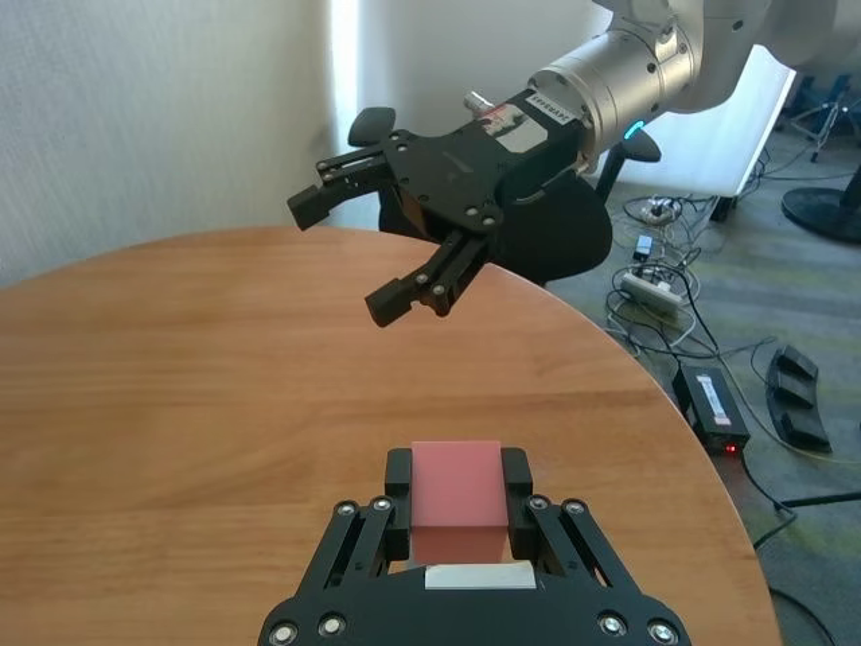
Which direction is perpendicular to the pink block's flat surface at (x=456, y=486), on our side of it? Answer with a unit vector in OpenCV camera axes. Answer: (-0.03, -0.72, -0.69)
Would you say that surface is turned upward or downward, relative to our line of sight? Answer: up
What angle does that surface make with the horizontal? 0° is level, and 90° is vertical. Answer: 5 degrees
